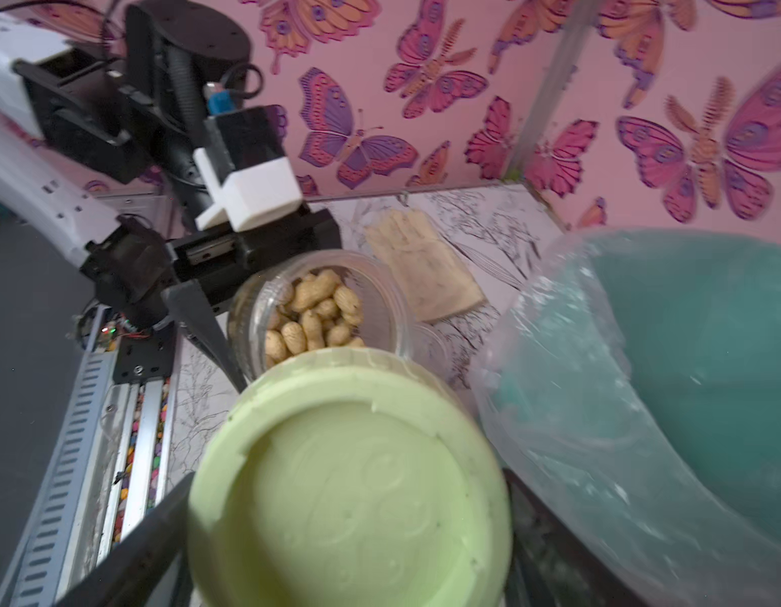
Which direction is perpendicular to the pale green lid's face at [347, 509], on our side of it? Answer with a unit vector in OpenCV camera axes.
x=0.11, y=0.13, z=-0.98
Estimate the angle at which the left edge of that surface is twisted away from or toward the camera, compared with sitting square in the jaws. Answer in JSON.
{"direction": "none", "degrees": 0}
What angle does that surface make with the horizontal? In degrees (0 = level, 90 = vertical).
46°
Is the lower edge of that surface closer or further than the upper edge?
Further
